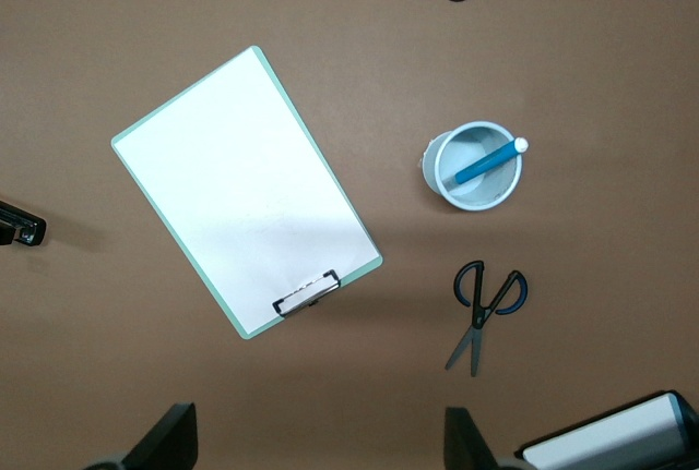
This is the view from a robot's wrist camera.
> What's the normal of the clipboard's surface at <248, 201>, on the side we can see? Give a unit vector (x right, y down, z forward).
(-0.02, 0.15, -0.99)
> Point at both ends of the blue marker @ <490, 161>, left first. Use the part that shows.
<455, 180> and <527, 141>
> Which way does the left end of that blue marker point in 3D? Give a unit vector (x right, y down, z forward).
(-0.43, 0.24, 0.87)
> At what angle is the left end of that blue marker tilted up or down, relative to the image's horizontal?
29° down
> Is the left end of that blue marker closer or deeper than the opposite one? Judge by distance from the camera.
deeper
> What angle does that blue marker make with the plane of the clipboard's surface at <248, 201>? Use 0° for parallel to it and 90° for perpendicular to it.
54°
